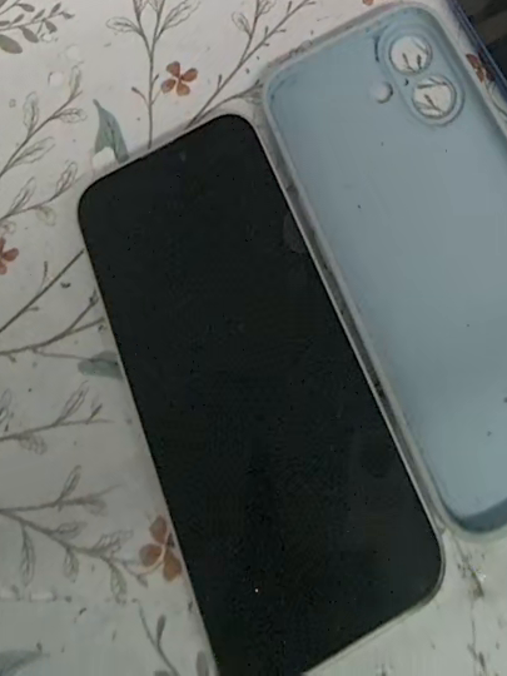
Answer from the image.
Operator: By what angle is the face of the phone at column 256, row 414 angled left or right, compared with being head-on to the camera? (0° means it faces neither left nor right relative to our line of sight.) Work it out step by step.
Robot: Normal (right, down, forward): [-0.13, -0.11, -0.99]
Result: left by 7 deg
